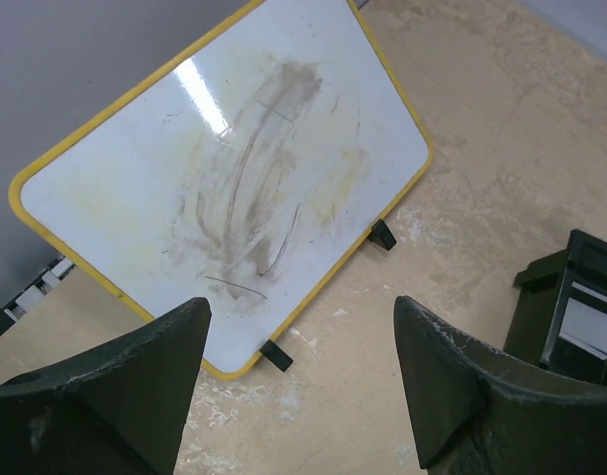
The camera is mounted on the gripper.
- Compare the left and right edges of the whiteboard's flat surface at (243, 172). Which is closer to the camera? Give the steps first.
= Normal (right, down, forward): x=0.47, y=0.12, z=-0.88
Result: Left.
